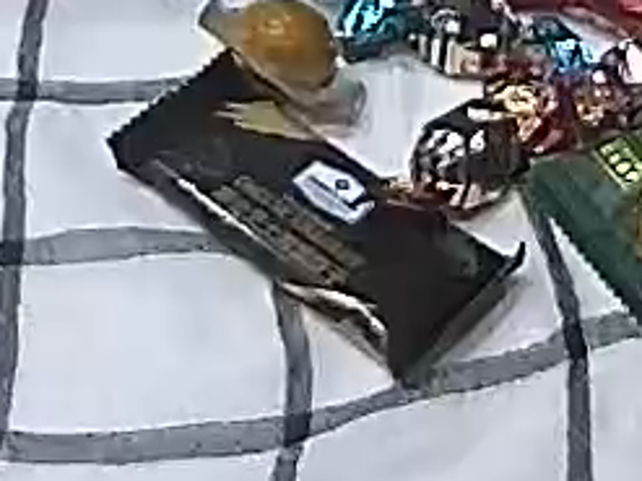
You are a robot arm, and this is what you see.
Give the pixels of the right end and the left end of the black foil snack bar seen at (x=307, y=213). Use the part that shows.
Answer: (x=468, y=336) and (x=149, y=87)
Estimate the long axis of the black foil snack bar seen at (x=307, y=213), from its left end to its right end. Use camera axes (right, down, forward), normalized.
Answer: [0.71, 0.57, -0.42]
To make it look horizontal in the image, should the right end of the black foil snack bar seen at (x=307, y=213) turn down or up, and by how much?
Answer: Turn it up by 38°
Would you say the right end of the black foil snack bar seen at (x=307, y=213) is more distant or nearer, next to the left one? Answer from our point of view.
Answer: Nearer
